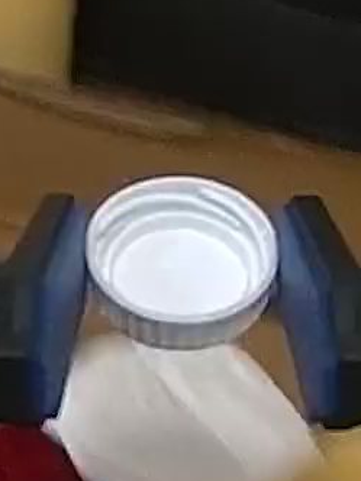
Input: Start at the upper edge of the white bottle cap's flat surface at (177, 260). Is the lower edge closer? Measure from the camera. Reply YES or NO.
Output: YES
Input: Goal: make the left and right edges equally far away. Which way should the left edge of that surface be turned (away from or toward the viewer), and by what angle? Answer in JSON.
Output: {"turn": "toward", "degrees": 2}
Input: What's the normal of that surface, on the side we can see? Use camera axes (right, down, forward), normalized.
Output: x=-0.02, y=-0.61, z=-0.79
